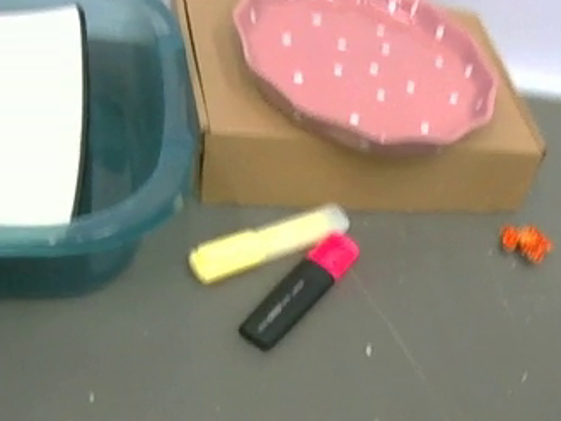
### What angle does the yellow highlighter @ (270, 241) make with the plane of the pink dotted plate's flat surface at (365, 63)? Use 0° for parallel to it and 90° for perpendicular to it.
0°

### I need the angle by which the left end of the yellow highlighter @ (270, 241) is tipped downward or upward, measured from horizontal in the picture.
19° down

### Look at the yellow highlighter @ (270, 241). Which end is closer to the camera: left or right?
Left

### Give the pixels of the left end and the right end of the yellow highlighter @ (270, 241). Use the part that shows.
(191, 269) and (346, 215)

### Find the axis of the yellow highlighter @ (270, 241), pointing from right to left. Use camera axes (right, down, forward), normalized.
x=-0.83, y=0.28, z=-0.47

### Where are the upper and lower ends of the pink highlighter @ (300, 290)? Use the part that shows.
(350, 237) and (250, 342)

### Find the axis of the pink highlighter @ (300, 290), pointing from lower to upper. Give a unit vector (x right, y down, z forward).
x=0.60, y=-0.54, z=0.59

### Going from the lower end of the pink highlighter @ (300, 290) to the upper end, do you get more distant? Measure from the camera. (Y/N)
Y

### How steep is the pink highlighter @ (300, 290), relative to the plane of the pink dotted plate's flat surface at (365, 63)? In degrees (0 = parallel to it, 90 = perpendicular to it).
3°

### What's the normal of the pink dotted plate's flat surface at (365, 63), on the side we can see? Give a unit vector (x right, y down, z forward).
x=0.16, y=-0.69, z=-0.70

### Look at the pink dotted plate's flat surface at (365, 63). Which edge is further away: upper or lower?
Upper

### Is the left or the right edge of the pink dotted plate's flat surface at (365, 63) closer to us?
Left

